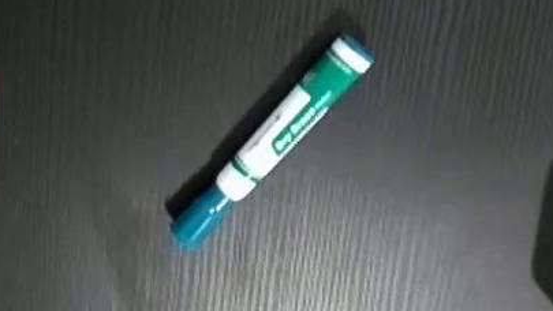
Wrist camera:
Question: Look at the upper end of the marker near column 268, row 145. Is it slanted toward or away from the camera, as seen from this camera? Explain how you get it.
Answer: Ends: upper column 359, row 44; lower column 179, row 244
Axis, lower to upper (right, down, forward): [0.65, -0.72, -0.25]
Result: toward the camera

